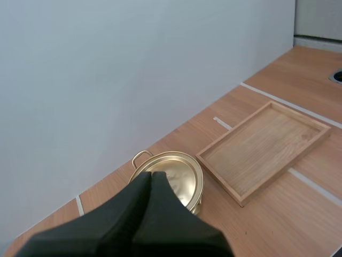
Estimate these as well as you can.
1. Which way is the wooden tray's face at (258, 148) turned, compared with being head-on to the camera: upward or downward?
Up
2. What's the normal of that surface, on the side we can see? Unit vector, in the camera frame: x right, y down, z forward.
x=-0.33, y=-0.68, z=-0.66
